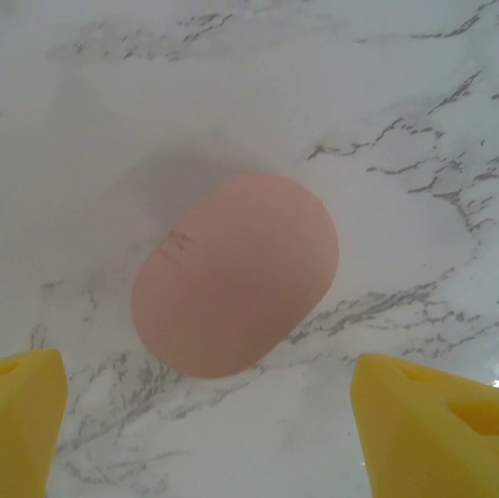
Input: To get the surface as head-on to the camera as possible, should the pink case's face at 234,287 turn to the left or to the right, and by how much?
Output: turn it 4° right
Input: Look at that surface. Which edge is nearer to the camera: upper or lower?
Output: upper
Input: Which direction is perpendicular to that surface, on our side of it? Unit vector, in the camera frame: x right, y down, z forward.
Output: [-0.03, 0.19, -0.98]
